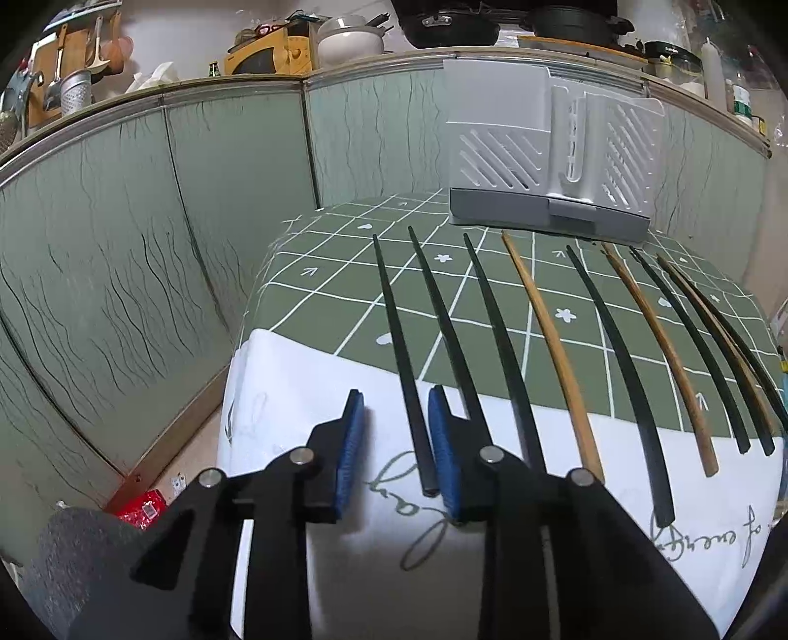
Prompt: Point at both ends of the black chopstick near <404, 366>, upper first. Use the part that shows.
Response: <374, 234> and <433, 496>

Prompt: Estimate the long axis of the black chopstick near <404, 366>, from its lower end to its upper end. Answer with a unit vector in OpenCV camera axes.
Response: (-0.13, -0.59, 0.80)

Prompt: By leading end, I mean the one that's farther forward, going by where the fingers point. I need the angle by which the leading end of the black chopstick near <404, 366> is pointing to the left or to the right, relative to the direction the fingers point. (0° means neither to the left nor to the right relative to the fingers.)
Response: To the left by 8°

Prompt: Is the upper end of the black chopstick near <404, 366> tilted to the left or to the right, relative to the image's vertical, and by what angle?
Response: To the left by 13°

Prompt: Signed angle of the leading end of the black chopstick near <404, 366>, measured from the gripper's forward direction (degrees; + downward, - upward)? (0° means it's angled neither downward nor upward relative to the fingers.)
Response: -22

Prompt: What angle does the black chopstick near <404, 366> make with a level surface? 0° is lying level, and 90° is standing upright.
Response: 1°

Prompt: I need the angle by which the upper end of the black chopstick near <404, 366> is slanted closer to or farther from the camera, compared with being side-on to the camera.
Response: Farther from the camera by 57°

